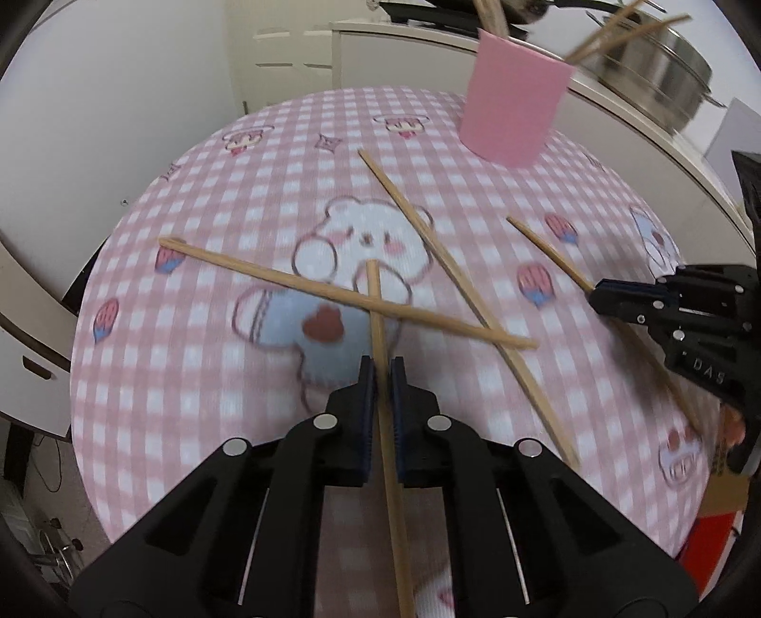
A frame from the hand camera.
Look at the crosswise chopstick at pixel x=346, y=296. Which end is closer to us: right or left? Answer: the right end
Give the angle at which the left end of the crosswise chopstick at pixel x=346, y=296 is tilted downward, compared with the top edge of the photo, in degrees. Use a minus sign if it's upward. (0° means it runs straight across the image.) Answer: -16
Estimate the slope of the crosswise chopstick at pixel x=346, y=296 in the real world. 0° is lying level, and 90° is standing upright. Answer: 0°
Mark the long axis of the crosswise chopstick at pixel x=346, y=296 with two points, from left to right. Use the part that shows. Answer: x=158, y=240 and x=537, y=348
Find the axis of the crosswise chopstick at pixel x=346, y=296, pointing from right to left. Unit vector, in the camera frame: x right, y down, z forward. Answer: (-0.96, -0.27, 0.10)
